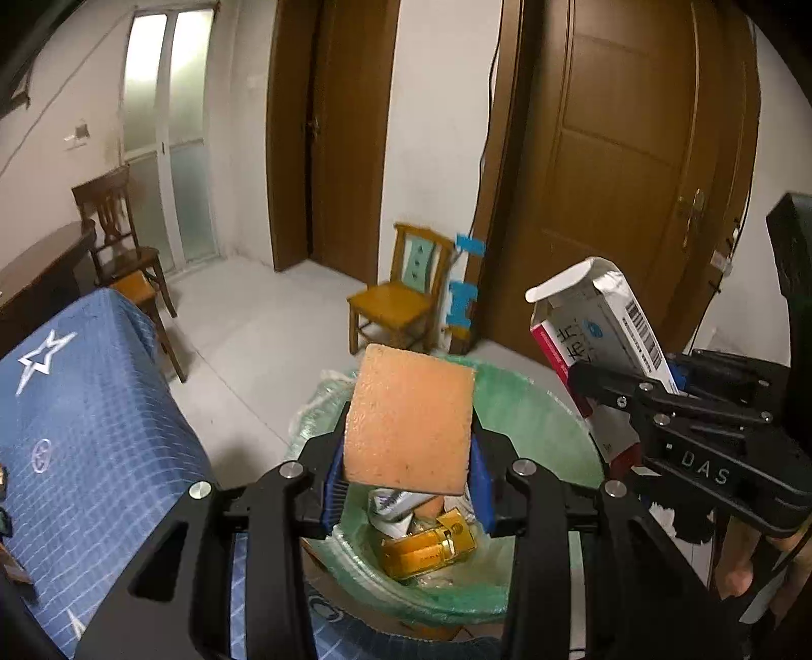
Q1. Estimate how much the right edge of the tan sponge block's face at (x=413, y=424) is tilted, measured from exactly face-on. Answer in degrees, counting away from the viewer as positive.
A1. 6

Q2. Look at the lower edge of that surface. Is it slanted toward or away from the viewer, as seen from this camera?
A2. toward the viewer

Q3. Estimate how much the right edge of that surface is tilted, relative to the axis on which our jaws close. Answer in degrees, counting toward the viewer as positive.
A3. -5

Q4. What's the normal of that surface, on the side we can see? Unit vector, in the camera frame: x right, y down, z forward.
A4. x=0.08, y=-0.51, z=-0.86

